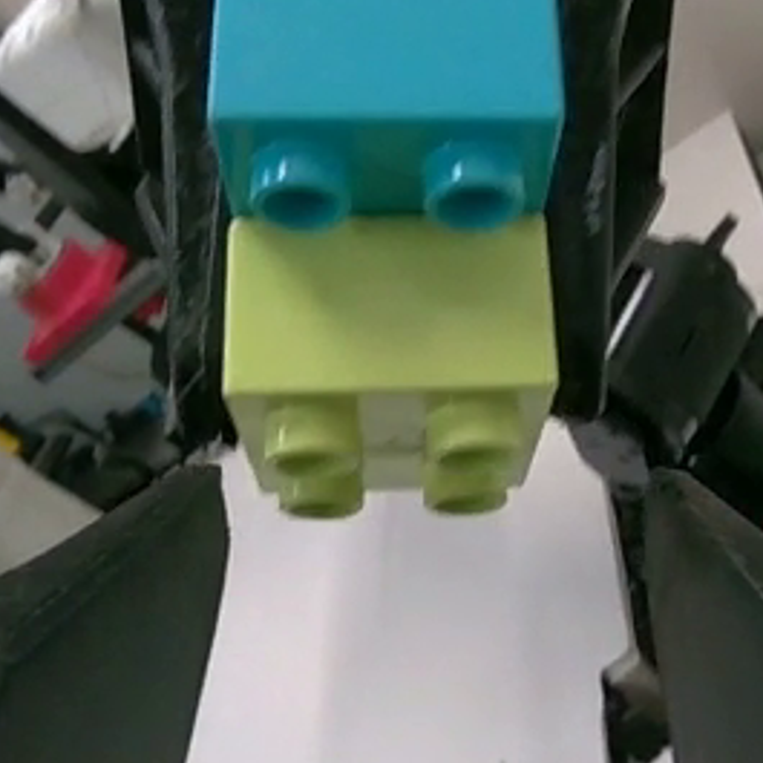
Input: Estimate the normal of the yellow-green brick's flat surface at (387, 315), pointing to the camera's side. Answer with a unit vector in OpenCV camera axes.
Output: x=-0.07, y=-0.31, z=-0.95
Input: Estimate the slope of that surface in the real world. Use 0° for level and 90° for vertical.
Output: 49°
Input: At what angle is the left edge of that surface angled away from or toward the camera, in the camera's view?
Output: 4° away from the camera
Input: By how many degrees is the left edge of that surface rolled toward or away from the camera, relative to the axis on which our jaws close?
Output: 1° toward the camera
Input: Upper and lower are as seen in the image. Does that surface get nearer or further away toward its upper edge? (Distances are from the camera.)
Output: Further away
